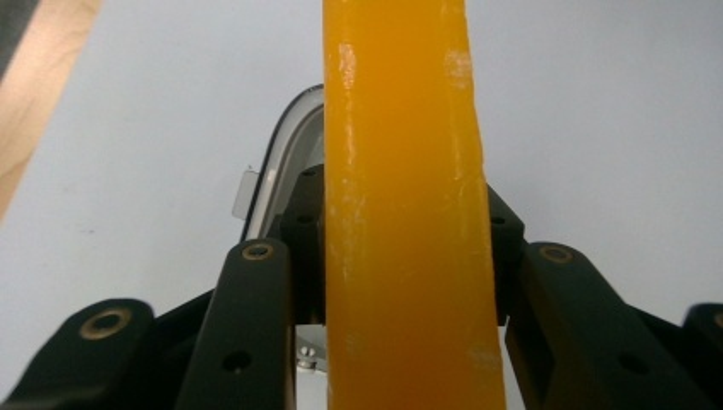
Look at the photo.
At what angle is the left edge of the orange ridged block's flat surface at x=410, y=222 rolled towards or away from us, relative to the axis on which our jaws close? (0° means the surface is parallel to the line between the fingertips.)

Towards us by 1°

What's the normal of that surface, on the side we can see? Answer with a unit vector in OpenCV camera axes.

[0.02, -0.17, -0.98]

